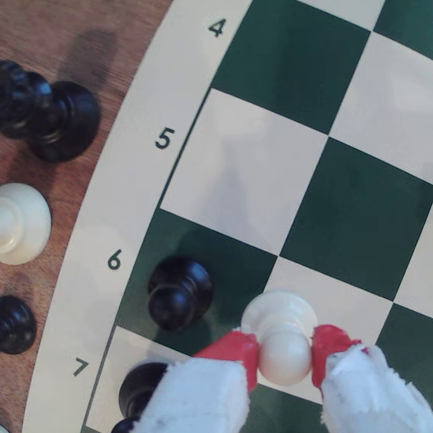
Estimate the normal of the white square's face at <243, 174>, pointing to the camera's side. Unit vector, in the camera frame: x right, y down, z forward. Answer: (-0.04, 0.03, -1.00)
